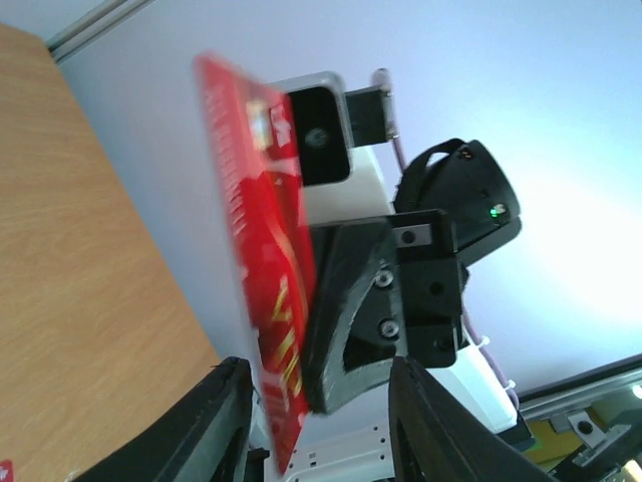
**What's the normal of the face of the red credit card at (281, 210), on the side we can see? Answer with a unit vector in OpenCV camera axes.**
x=0.97, y=-0.10, z=-0.22

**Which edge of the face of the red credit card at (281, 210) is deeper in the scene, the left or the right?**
The right edge

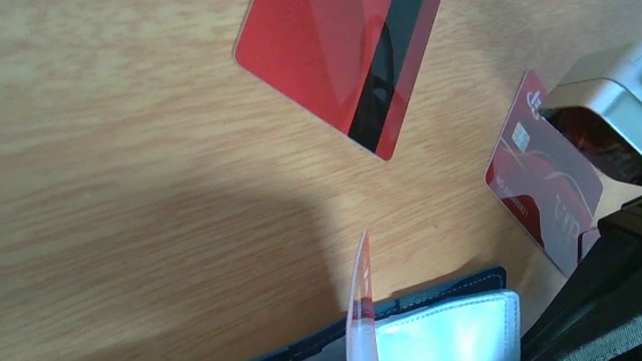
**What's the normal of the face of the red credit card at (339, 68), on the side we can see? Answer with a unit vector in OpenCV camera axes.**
x=0.57, y=-0.05, z=-0.82

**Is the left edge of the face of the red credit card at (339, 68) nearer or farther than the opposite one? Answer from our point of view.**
Nearer

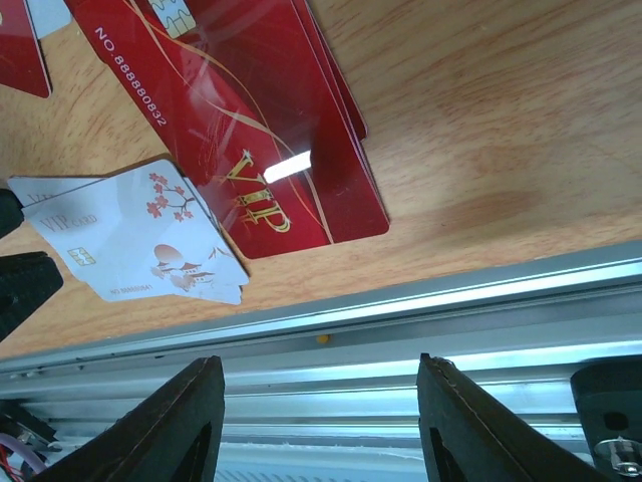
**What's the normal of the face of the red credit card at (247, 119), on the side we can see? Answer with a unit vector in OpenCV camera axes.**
x=-0.25, y=0.63, z=-0.74

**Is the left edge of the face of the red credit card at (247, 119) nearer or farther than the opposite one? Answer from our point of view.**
Farther

